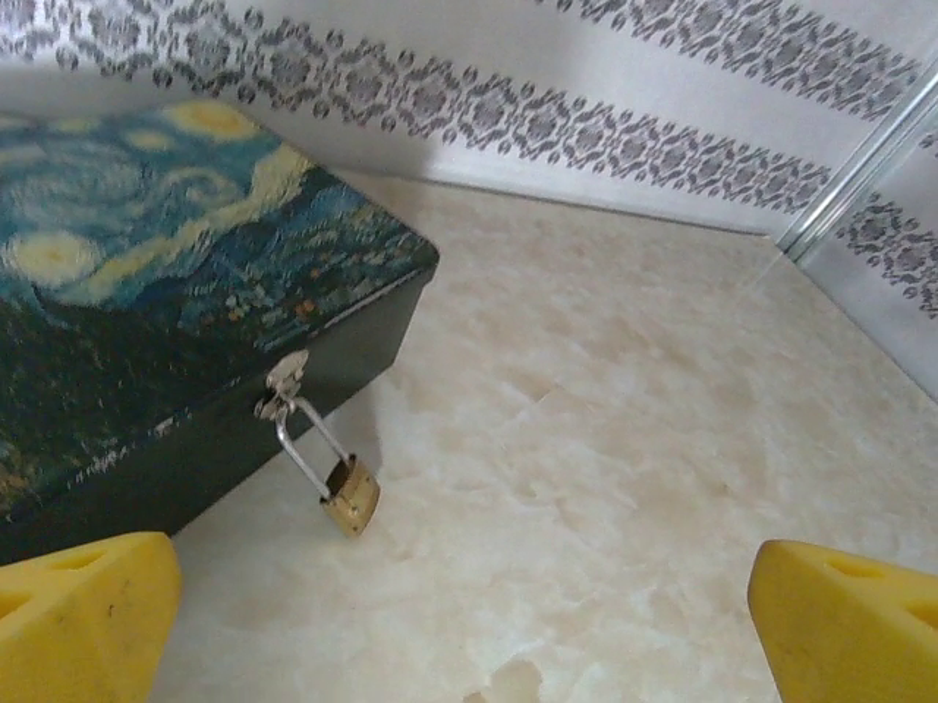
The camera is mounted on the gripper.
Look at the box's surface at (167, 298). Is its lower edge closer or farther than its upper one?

Closer.

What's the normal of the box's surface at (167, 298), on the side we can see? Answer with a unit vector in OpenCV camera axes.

[0.35, -0.68, -0.65]

